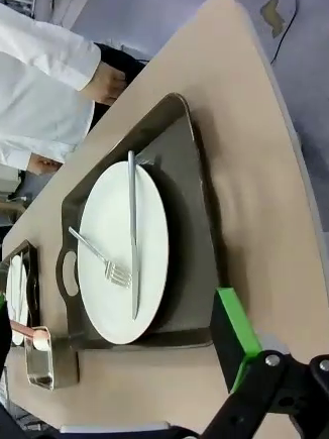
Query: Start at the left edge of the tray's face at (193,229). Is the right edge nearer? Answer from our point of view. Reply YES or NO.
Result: YES
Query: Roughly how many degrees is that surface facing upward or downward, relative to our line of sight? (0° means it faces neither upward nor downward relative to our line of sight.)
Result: 6° upward
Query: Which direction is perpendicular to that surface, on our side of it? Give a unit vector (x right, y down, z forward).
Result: (-0.75, -0.09, -0.65)
